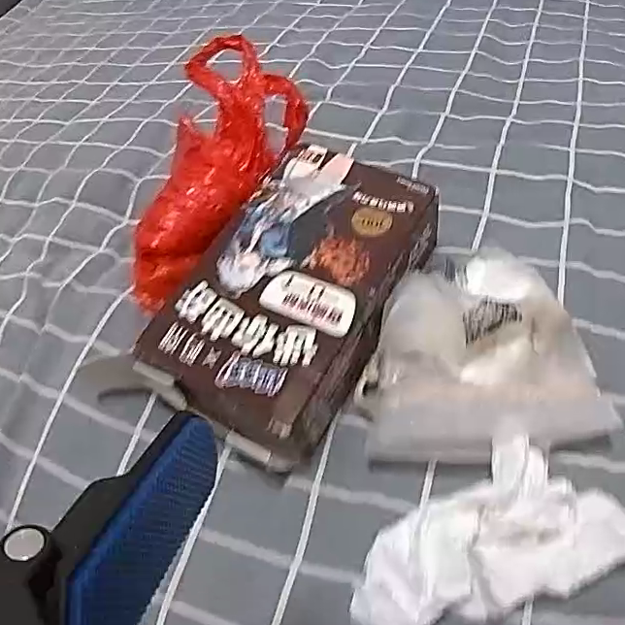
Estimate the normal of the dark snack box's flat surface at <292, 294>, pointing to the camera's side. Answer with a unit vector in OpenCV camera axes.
x=-0.17, y=-0.55, z=-0.82
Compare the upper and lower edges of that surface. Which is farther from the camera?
upper
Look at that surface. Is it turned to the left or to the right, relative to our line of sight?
left
